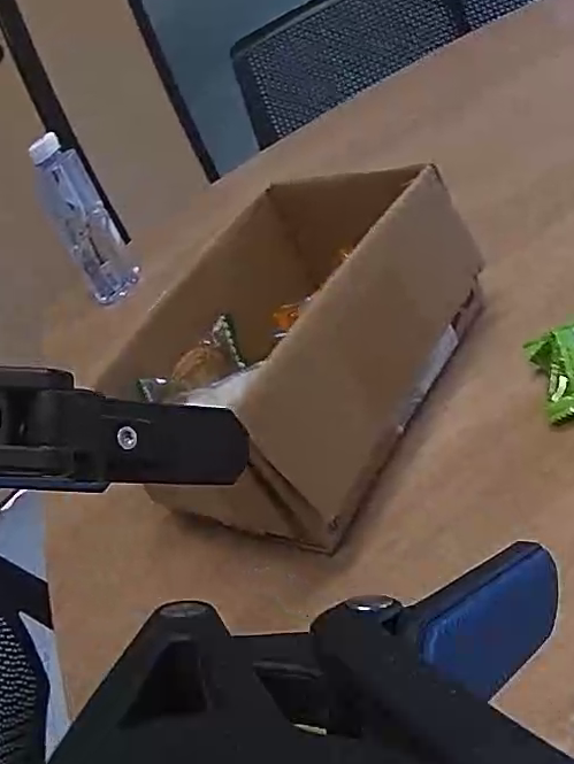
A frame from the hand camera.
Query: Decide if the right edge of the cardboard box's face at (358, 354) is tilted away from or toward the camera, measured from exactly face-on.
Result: Away from the camera
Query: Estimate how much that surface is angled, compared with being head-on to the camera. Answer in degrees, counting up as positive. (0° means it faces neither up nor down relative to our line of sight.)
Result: 5
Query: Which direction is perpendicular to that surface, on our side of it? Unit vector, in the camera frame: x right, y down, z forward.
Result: (0.60, -0.04, -0.80)
